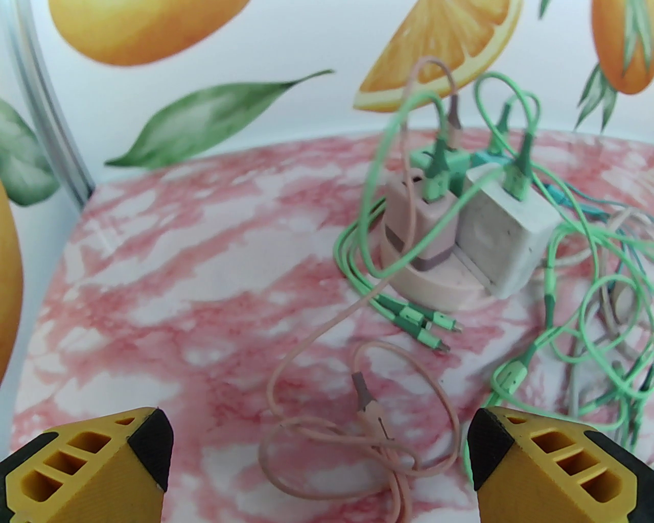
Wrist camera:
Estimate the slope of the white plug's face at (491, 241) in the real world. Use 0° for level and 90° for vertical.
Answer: 88°
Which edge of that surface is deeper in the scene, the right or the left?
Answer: Left
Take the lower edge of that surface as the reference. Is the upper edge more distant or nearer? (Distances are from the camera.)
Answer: Nearer
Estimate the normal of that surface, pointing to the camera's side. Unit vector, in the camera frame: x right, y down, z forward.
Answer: x=-0.88, y=0.38, z=-0.29
